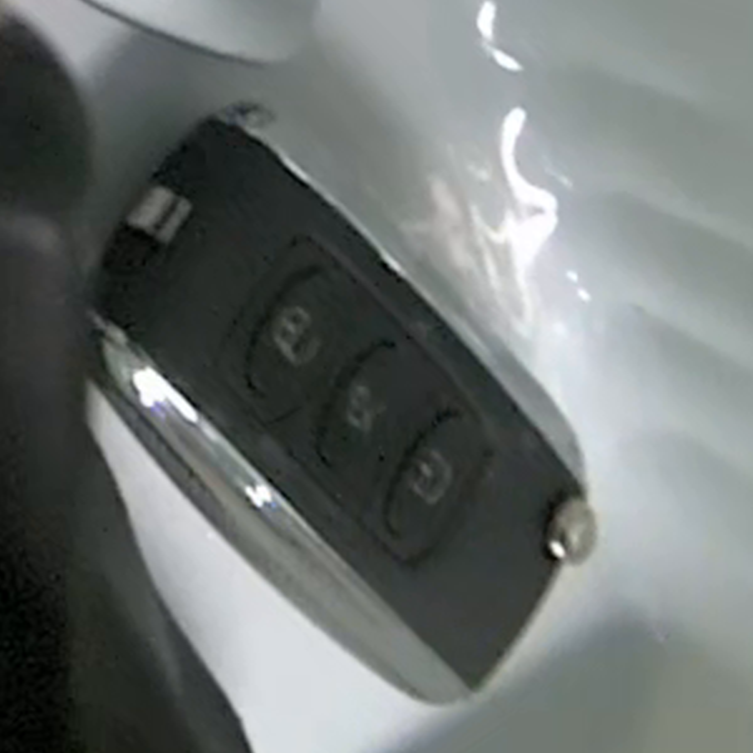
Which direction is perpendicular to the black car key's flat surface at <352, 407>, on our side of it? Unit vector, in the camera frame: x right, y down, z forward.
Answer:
[0.58, 0.38, -0.72]
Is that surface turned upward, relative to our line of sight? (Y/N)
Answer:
N
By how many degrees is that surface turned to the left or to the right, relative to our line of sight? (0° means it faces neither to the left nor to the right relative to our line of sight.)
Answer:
38° right
